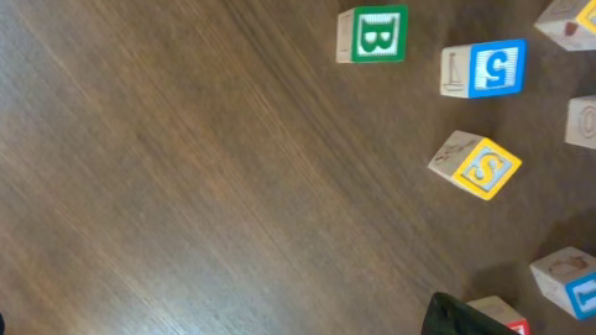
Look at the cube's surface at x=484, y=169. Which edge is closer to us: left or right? The left edge
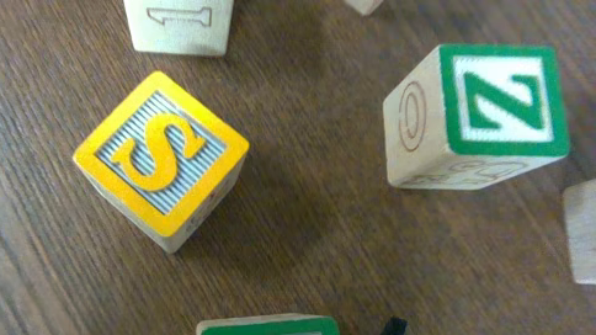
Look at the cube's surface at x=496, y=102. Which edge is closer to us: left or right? The left edge
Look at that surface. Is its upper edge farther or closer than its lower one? Farther
